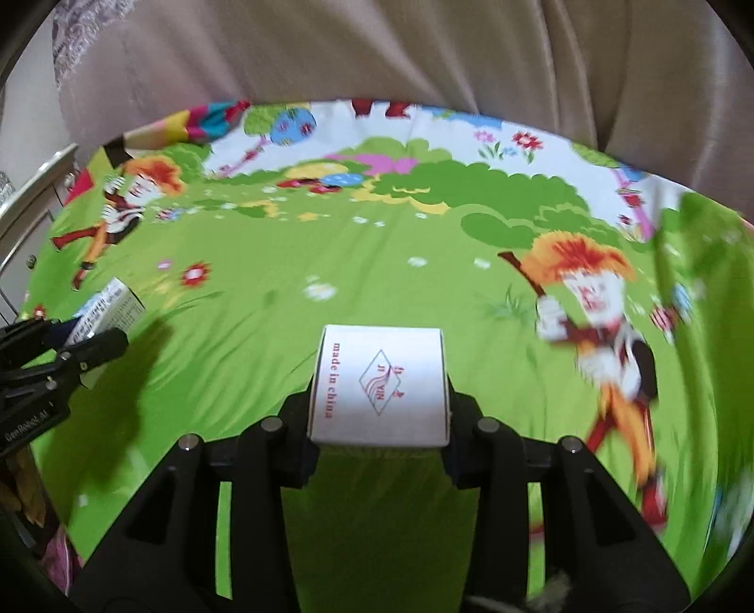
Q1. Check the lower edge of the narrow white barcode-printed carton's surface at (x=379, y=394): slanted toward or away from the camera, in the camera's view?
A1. toward

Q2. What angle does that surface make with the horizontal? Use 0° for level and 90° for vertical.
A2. 6 degrees

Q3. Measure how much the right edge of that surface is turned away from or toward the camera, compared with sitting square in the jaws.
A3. away by 1 degree

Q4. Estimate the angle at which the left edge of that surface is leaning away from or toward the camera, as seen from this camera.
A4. 0 degrees

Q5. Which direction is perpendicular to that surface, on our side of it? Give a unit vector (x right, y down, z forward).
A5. (0.00, -0.59, -0.81)

